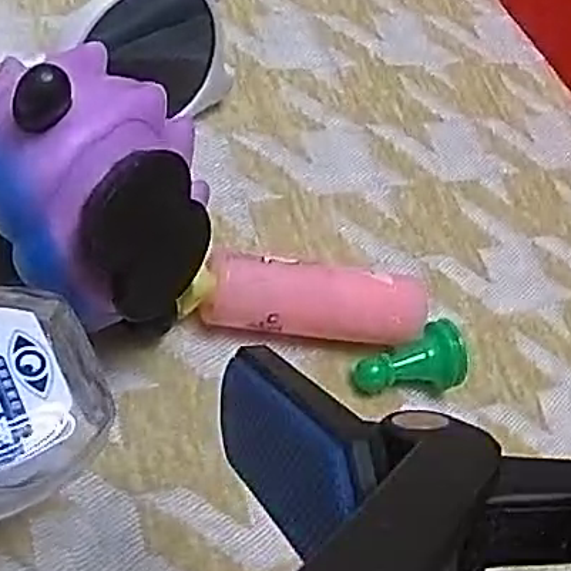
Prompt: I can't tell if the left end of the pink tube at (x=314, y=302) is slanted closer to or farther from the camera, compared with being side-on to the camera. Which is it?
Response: closer

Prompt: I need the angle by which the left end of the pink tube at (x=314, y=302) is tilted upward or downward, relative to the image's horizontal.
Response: up by 8 deg

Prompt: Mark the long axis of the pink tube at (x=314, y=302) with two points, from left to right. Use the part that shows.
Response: (x=200, y=285) and (x=427, y=318)

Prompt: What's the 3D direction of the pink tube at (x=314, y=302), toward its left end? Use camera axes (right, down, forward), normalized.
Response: (-0.90, -0.15, -0.42)

